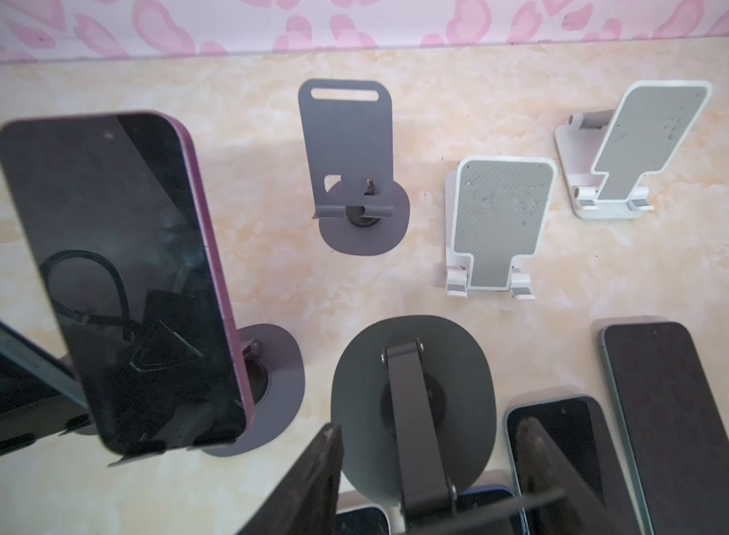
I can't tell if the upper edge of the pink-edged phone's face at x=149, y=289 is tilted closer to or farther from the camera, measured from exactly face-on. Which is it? Closer
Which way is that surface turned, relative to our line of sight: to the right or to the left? Left
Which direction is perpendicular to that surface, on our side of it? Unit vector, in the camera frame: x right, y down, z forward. x=-0.09, y=0.22, z=-0.97
